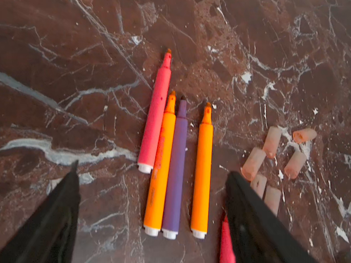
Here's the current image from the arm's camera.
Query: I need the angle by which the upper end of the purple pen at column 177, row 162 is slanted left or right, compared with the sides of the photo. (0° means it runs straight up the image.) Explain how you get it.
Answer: Ends: upper column 183, row 99; lower column 169, row 239
Result: right by 6°
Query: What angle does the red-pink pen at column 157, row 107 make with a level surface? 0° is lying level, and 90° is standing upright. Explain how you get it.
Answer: Ends: lower column 143, row 172; upper column 169, row 49
Axis, upper to lower (right, down, forward): [-0.19, 0.96, -0.22]
Up: [0.55, -0.07, -0.83]
Result: 0°
